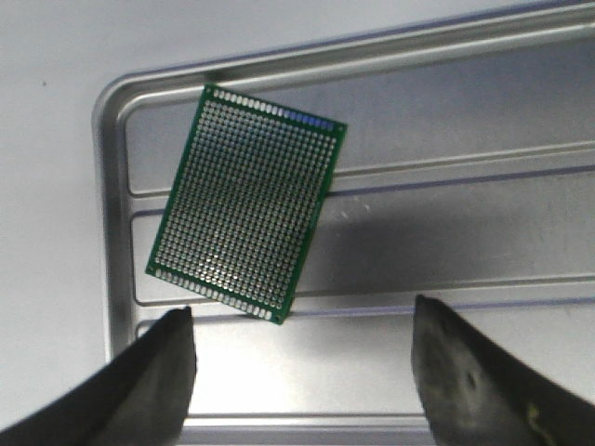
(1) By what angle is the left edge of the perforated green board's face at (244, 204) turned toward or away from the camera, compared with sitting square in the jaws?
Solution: Away from the camera by 11°
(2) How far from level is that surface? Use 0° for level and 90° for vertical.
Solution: 1°
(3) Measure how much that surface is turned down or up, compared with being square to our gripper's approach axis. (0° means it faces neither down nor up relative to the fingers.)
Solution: Up by 22°
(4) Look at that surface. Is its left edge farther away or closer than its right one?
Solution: Farther away
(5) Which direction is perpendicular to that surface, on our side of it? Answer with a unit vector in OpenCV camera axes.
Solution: (-0.19, -0.01, -0.98)
